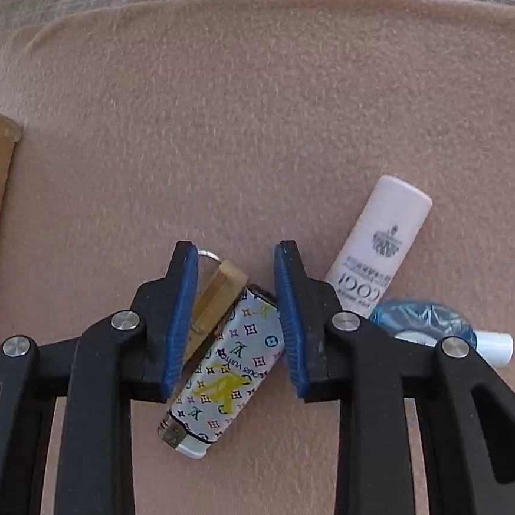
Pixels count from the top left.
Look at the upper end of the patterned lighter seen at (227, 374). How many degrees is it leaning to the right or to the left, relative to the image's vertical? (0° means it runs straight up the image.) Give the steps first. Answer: Ends: upper (272, 293); lower (180, 452)
Result: 30 degrees right.
